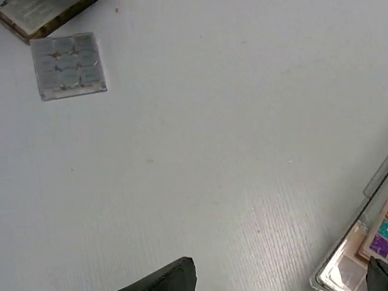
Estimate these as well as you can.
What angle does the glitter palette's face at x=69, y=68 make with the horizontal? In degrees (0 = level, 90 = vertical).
2 degrees

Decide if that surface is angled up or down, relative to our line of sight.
up

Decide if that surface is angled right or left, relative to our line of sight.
left

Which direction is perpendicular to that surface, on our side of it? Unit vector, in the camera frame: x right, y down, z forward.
x=-0.08, y=-0.43, z=-0.90

